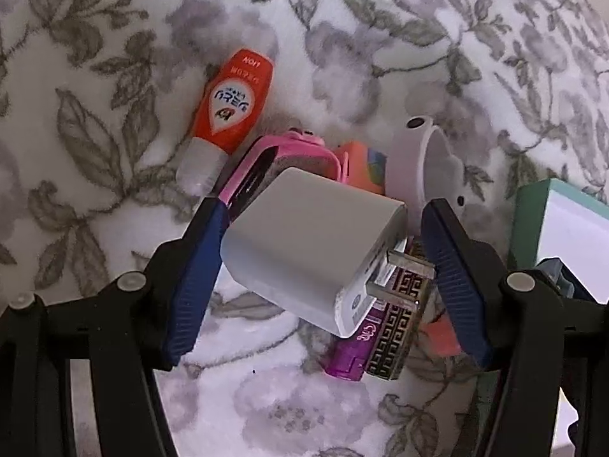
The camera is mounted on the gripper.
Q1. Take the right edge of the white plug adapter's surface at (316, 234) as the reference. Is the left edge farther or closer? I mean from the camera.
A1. Farther.

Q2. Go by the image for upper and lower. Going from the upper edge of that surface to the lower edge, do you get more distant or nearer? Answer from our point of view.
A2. Nearer.

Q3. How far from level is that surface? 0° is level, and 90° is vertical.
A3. 39°.

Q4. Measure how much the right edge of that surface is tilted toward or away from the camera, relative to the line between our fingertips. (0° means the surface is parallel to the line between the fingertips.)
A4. Toward by 7°.

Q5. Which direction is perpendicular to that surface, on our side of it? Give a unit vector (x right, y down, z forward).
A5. x=-0.15, y=-0.51, z=-0.85

